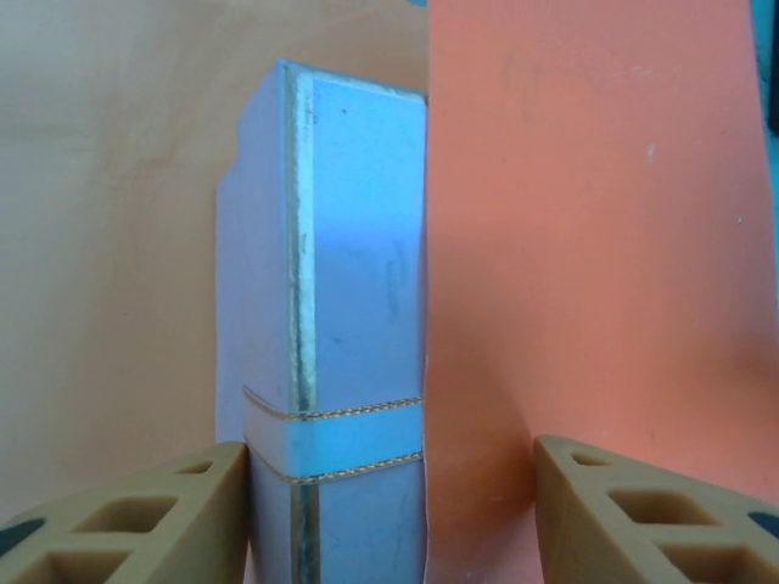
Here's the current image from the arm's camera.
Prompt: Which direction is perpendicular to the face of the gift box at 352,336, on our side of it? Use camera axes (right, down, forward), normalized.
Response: x=0.47, y=0.00, z=-0.88

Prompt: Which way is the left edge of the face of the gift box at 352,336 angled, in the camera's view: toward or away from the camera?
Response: toward

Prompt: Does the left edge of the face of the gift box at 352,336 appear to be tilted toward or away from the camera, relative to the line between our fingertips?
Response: toward

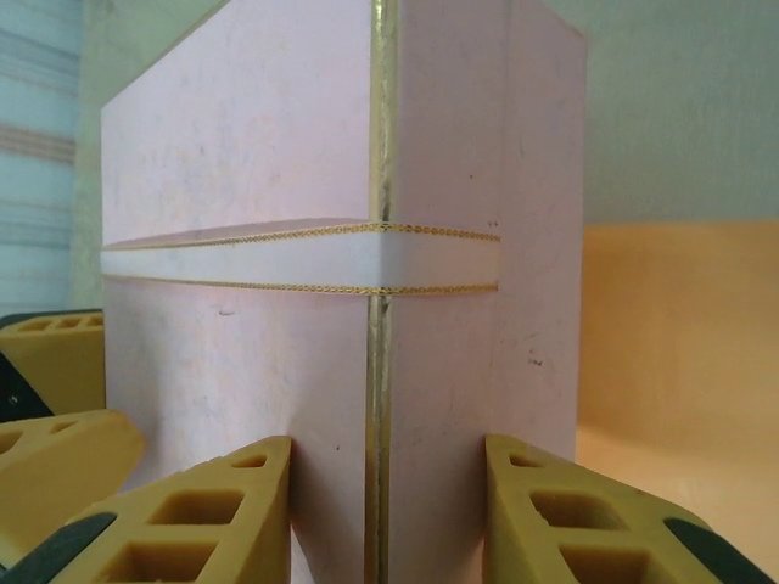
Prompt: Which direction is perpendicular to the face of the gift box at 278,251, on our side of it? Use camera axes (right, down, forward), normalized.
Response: x=-0.71, y=0.01, z=-0.71

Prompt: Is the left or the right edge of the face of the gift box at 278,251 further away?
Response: left

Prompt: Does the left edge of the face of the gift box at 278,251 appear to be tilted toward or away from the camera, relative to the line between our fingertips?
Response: away

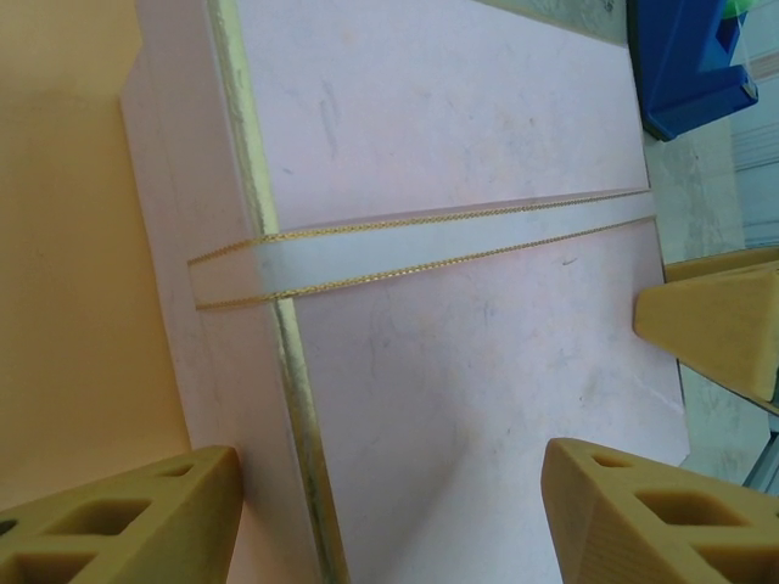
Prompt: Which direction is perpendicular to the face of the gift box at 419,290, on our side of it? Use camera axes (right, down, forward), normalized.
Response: x=0.63, y=-0.06, z=-0.78

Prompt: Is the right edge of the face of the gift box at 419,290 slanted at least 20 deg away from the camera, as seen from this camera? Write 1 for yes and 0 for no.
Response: 1

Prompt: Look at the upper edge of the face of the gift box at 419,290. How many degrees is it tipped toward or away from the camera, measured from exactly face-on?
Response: 5 deg away

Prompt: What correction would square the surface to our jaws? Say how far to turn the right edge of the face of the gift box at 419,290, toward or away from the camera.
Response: turn it 39 deg toward the camera

